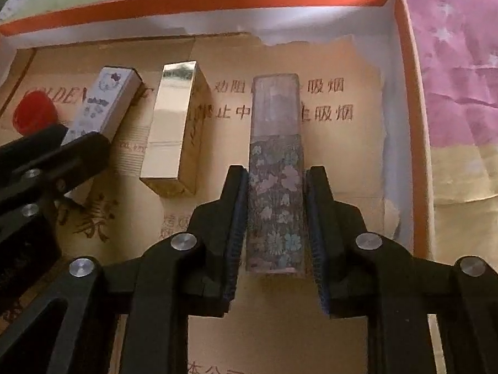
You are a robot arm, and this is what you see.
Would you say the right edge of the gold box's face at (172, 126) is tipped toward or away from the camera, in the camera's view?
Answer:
Toward
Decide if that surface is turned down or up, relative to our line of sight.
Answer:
Up
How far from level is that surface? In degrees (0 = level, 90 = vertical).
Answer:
2°
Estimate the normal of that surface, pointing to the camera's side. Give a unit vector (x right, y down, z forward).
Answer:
(-0.22, -0.35, -0.91)
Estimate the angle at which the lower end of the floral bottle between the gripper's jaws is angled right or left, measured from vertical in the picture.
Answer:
0°
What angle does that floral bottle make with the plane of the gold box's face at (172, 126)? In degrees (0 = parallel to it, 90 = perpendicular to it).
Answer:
1°
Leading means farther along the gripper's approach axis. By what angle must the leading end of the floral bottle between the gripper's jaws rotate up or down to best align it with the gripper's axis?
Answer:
Turn it 37° down
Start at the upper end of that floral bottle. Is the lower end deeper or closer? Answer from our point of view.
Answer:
Closer
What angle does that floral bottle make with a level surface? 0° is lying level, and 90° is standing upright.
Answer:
3°
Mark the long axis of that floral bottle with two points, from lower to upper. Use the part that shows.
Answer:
(276, 276) and (277, 73)
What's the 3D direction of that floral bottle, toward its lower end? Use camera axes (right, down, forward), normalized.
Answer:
(-0.05, 0.93, -0.36)
